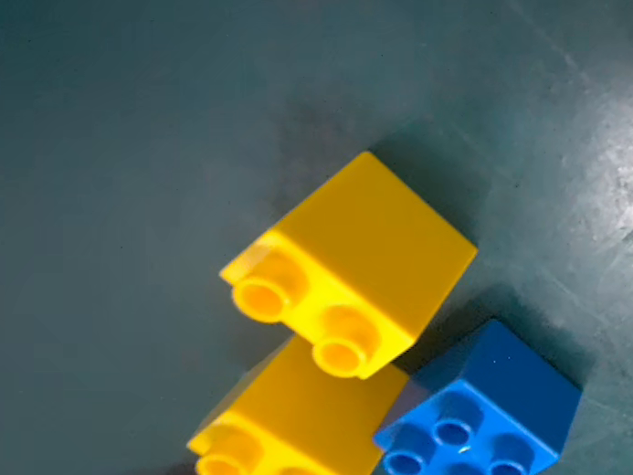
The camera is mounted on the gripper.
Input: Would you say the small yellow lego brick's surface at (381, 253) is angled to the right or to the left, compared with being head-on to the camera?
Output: Right
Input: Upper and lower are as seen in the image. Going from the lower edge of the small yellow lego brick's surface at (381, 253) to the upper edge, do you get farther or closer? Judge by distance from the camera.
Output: Farther
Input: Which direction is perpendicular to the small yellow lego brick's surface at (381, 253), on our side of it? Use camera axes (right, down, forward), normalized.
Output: (0.43, -0.39, -0.82)
